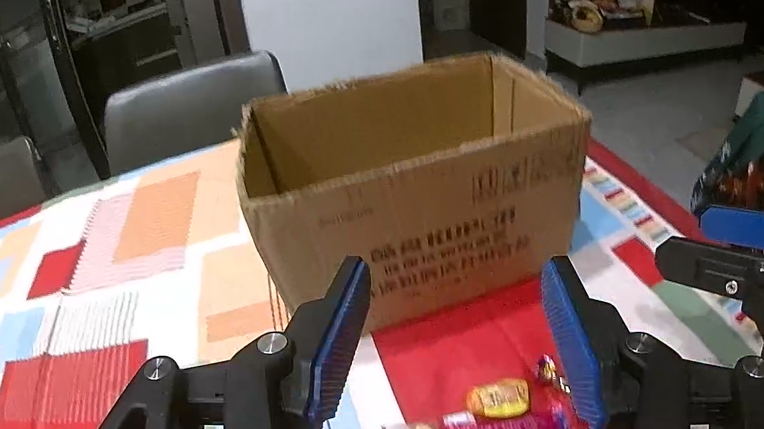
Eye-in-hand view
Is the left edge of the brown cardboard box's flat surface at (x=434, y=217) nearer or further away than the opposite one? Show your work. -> Normal (right, down, forward): (0.24, 0.62, -0.75)
Result: Nearer
